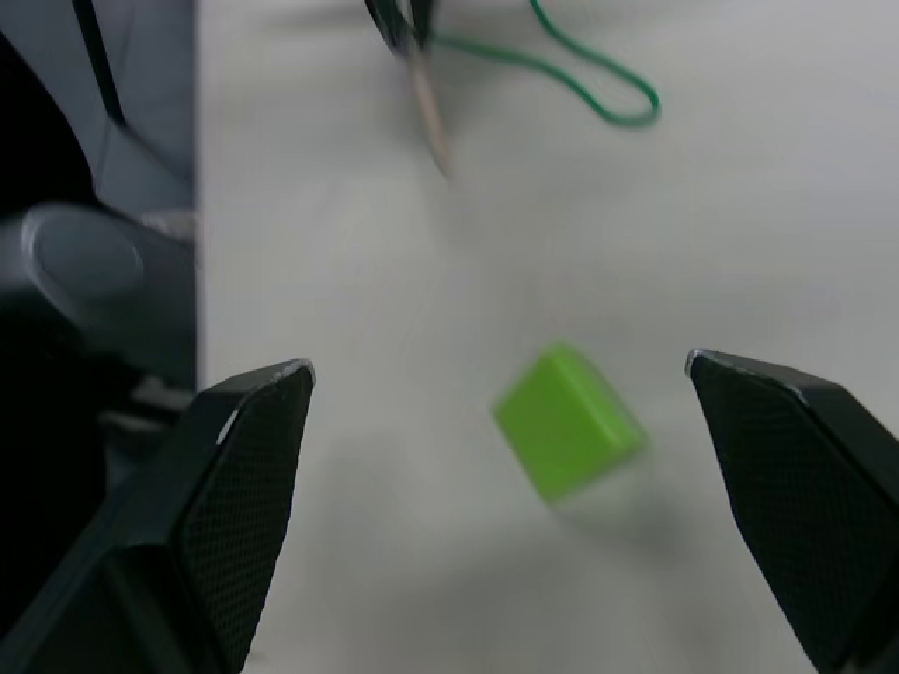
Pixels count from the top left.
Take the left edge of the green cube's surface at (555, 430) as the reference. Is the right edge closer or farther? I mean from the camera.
Closer.

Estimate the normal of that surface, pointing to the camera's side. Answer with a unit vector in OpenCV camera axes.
x=-0.82, y=0.03, z=-0.57

